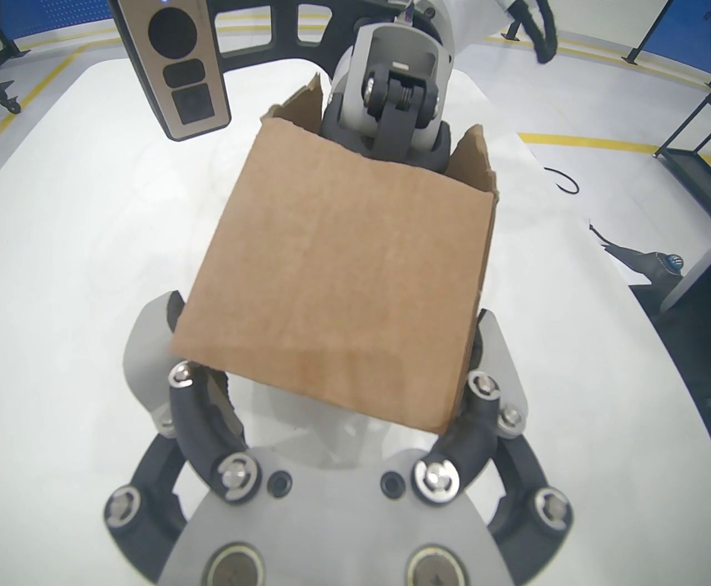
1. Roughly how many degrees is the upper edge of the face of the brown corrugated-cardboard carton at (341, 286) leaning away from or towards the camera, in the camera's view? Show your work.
Normal (right, down, forward): x=0.12, y=-0.17, z=-0.98
Result: away by 11 degrees
